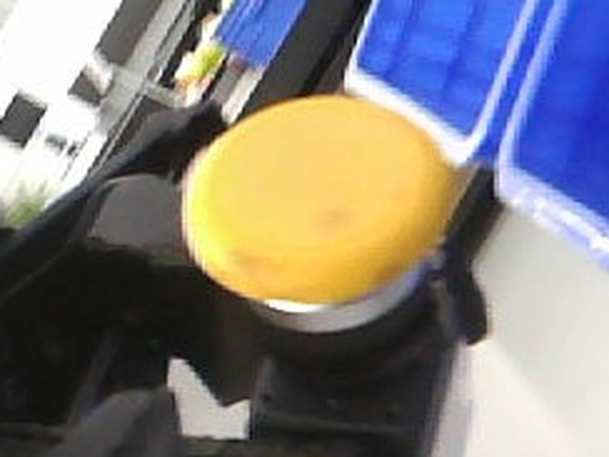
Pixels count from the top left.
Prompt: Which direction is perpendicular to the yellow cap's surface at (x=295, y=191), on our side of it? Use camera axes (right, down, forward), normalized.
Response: (-0.13, -0.65, -0.75)

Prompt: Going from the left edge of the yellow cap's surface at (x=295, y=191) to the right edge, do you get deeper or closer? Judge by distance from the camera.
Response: Closer

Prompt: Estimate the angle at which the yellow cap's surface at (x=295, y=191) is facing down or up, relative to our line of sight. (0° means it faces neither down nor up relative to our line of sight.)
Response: Up by 43 deg

